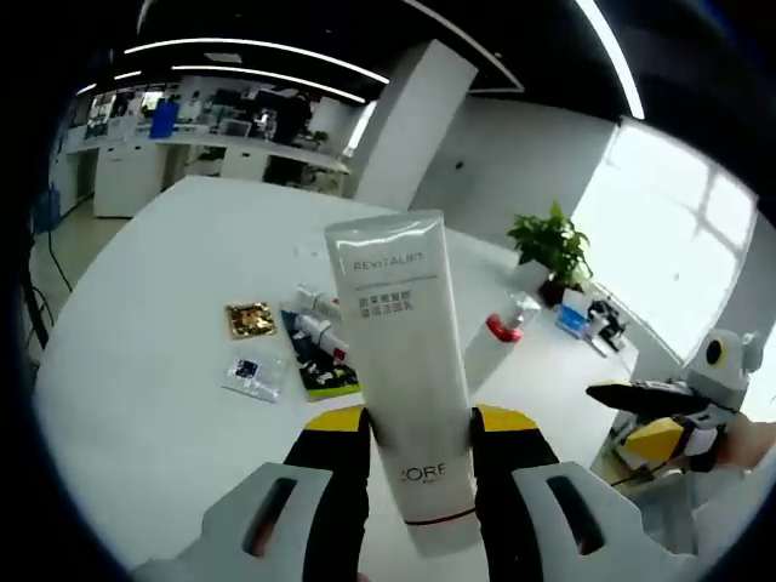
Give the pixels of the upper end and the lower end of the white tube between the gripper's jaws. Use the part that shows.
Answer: (386, 214) and (441, 521)
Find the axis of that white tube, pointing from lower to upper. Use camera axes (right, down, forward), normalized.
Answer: [-0.16, -0.99, 0.05]
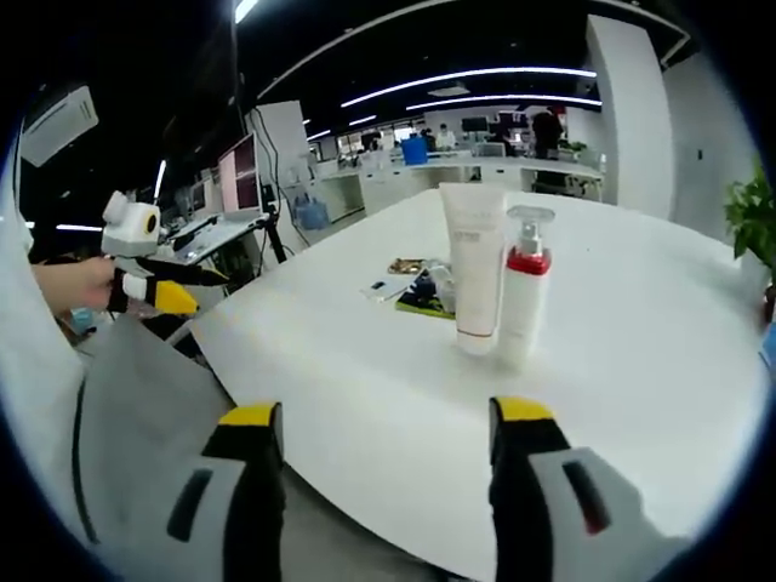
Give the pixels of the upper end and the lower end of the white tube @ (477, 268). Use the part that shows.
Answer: (473, 181) and (474, 354)
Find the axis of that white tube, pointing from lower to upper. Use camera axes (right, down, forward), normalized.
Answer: [-0.15, -0.88, -0.45]
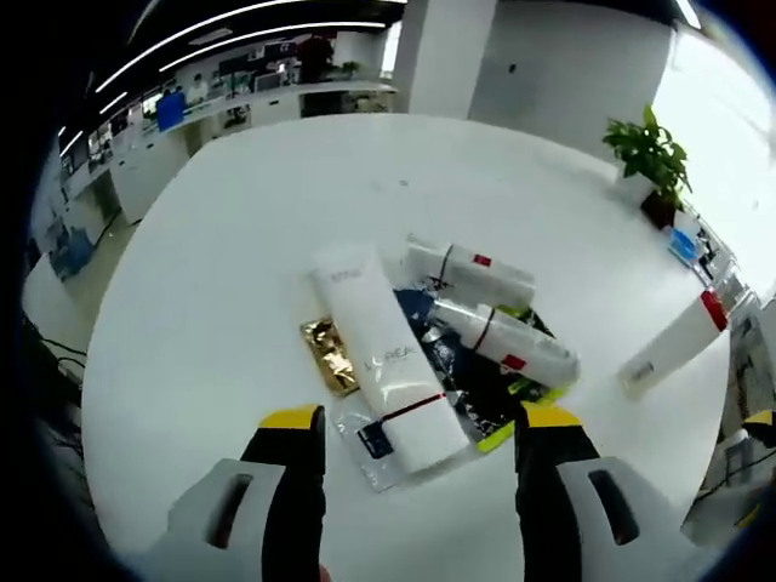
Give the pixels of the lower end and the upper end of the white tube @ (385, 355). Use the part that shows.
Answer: (439, 461) and (338, 245)
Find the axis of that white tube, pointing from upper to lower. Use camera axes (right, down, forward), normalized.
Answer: [0.37, 0.69, -0.62]
